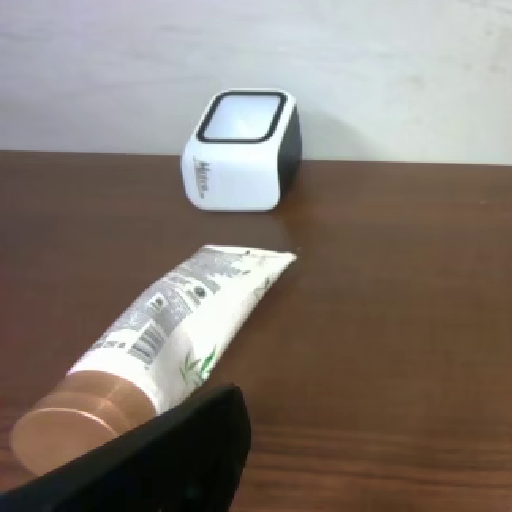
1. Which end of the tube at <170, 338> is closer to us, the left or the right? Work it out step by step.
Ends: right <274, 237>; left <30, 471>
Axis, left to right (right, down, forward): [0.35, -0.37, 0.86]
Result: the left end
